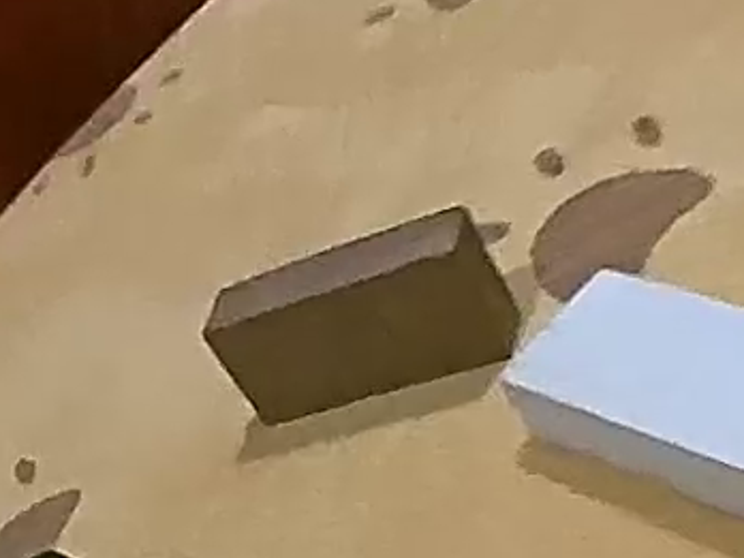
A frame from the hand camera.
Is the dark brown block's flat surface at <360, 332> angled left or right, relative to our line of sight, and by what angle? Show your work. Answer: Normal (right, down, forward): [-0.23, 0.58, -0.78]
Result: 17° left
